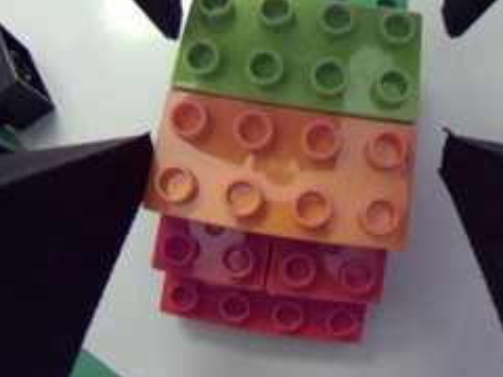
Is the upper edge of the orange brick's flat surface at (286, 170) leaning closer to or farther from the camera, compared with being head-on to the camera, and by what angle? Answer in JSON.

{"direction": "farther", "degrees": 8}

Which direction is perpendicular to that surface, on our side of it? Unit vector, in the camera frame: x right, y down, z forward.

(-0.05, -0.10, -0.99)

